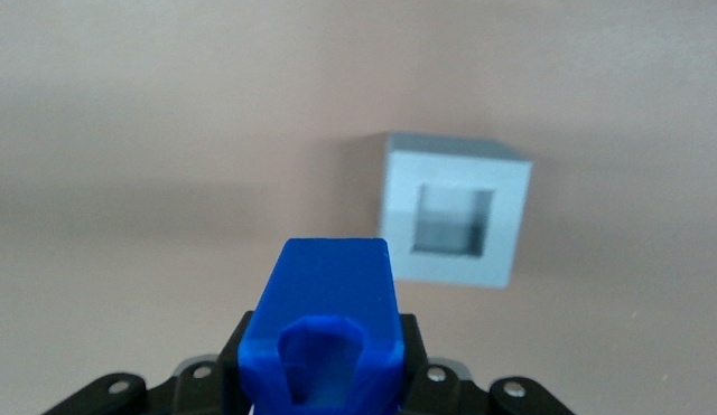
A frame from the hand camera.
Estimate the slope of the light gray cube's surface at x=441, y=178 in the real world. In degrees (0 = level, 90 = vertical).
1°

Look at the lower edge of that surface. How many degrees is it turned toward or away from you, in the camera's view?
17° away

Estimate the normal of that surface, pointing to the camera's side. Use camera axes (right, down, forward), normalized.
x=-0.01, y=0.34, z=-0.94

